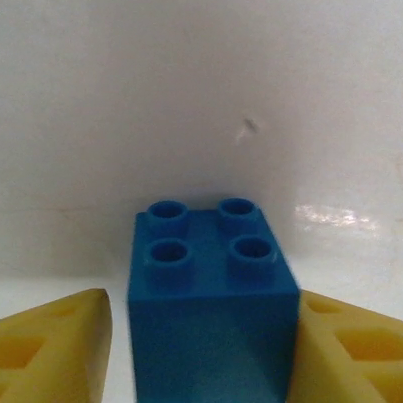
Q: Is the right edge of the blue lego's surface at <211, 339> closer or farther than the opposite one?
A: farther
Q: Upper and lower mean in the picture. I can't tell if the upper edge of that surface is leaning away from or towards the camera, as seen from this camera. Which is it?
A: towards
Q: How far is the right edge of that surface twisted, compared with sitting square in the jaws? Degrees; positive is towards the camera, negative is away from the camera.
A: -5
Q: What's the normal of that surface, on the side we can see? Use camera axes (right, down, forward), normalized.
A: (0.11, 0.46, -0.88)
